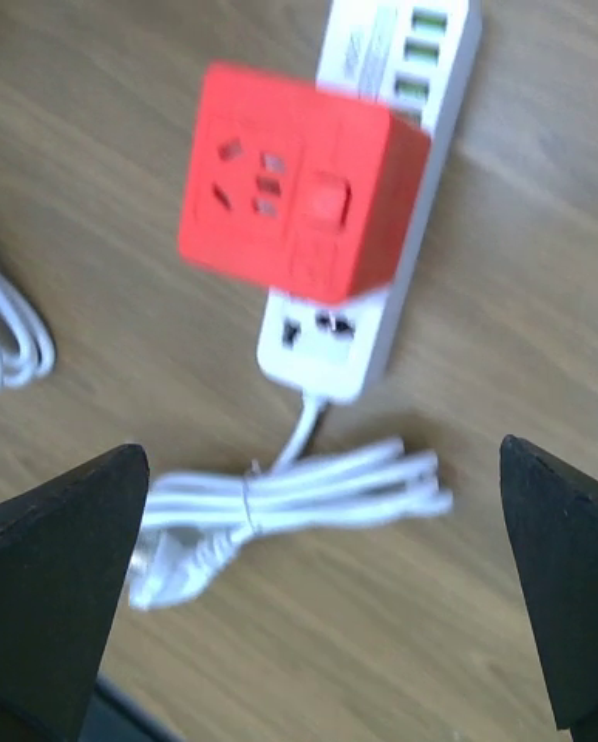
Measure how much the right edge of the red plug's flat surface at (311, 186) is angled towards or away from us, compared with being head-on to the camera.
towards us by 20°
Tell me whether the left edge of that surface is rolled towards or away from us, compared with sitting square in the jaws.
away from us
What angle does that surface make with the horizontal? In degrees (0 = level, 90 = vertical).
1°
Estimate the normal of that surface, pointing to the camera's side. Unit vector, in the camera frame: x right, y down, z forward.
[-0.36, 0.25, -0.90]
